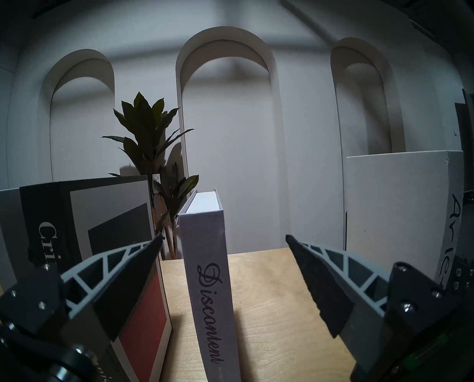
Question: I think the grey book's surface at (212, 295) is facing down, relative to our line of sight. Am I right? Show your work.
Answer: Normal (right, down, forward): [0.10, 0.10, -0.99]
Result: yes

